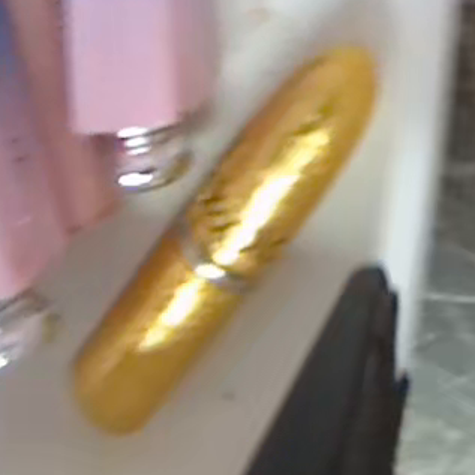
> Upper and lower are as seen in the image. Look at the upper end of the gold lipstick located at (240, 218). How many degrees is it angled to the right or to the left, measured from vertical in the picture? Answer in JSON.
{"direction": "right", "degrees": 37}
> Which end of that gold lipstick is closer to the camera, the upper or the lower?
the upper end
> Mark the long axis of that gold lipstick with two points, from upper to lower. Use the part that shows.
(365, 51) and (89, 419)
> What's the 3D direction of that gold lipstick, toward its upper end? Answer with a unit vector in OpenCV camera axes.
[0.58, -0.68, -0.46]
